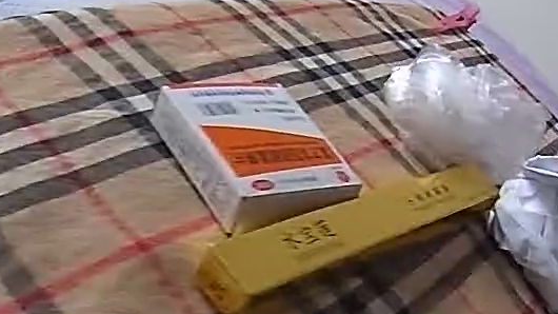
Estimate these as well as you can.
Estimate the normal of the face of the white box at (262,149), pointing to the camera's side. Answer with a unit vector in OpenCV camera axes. [0.41, -0.71, -0.57]
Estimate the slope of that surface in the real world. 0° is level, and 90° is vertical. 1 deg
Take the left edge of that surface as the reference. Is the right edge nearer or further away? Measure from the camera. Further away
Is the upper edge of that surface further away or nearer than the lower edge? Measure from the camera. Further away
